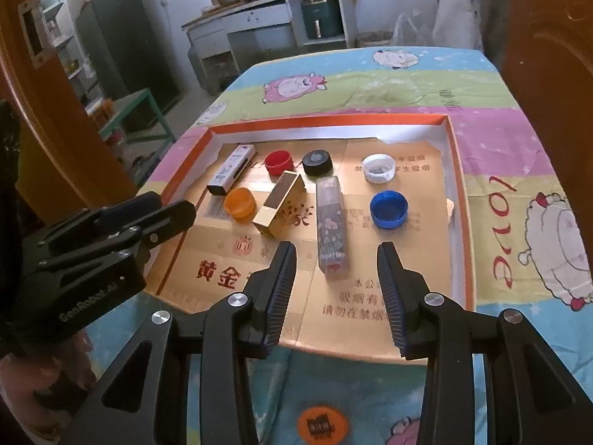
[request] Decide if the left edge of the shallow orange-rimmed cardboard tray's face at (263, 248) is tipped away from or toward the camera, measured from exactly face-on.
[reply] away
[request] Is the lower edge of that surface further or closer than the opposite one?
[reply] closer
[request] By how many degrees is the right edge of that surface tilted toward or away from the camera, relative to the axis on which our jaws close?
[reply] 11° toward
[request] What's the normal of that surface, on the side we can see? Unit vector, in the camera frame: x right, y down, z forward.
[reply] [-0.30, -0.55, -0.78]
